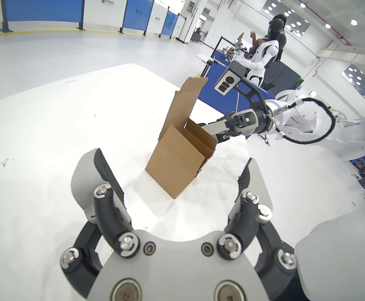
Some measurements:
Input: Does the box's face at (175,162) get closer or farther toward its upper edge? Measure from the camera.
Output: Closer
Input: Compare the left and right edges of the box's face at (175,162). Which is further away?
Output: Left
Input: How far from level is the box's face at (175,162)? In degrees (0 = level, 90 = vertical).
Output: 80°
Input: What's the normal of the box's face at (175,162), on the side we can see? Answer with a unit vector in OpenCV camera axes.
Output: (-0.45, 0.27, -0.85)
